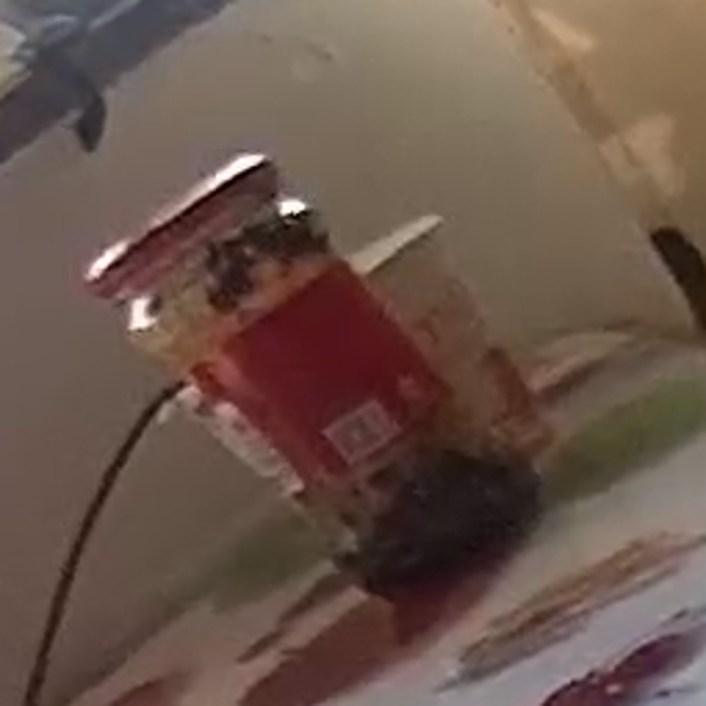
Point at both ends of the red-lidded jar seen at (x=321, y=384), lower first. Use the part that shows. (x=476, y=564) and (x=158, y=213)
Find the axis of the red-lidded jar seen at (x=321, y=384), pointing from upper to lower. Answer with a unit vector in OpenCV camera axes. [0.62, 0.78, 0.10]
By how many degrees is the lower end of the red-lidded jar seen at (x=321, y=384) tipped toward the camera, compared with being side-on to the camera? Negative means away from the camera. -6
